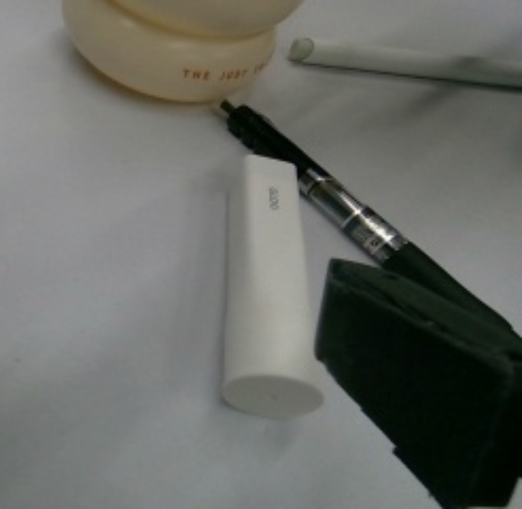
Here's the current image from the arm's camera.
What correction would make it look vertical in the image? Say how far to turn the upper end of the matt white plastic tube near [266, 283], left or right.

Turn it right by 2°

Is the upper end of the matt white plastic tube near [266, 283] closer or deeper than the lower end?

Deeper

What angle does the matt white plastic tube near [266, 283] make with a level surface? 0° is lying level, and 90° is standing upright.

2°

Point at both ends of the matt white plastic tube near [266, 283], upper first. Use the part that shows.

[260, 154] and [271, 417]

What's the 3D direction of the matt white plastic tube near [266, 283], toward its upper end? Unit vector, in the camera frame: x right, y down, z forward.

(-0.02, -0.75, 0.66)

